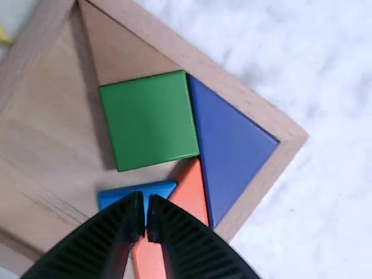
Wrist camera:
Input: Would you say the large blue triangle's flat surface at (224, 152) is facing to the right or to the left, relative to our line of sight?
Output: to the right
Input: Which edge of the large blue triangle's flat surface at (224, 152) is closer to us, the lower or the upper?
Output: the upper edge
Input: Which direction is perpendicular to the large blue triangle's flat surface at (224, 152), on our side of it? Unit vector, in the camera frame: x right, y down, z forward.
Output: x=0.19, y=0.09, z=-0.98
